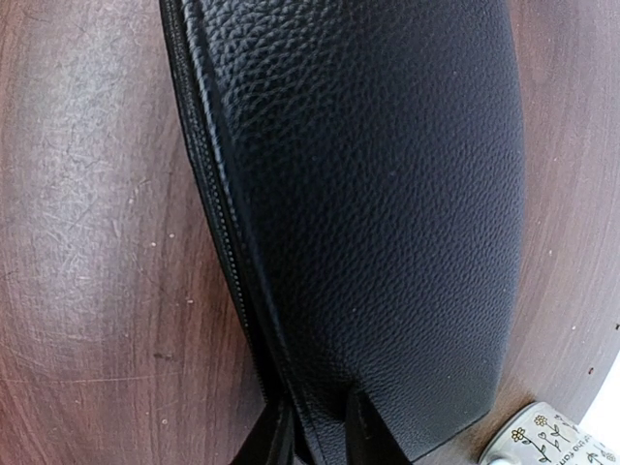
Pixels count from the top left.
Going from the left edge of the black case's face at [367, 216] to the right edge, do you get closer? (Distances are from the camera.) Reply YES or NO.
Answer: NO
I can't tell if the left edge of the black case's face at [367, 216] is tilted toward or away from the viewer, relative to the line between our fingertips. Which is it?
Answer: toward the viewer
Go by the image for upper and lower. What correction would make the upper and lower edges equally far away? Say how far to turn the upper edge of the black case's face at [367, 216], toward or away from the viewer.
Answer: turn it 14 deg away from the viewer
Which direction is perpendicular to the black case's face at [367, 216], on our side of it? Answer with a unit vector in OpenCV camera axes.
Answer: [0.39, 0.24, -0.89]
